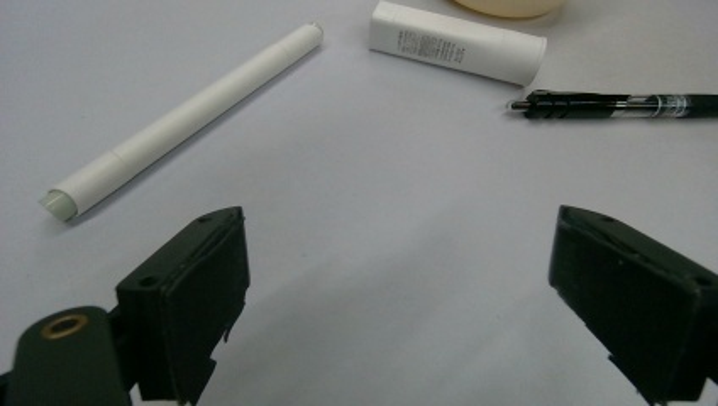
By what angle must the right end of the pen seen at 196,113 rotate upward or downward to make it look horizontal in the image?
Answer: Turn it 34° down
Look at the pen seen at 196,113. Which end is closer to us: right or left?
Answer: Left
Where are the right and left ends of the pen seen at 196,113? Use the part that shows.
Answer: 320,30 and 50,212
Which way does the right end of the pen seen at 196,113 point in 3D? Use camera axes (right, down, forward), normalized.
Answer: (0.59, -0.65, 0.47)
